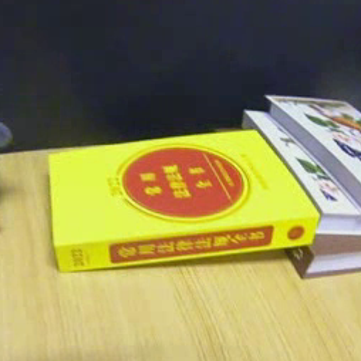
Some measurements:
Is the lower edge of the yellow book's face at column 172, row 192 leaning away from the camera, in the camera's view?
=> Nope
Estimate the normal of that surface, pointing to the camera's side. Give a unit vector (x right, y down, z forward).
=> [0.01, -0.80, -0.61]
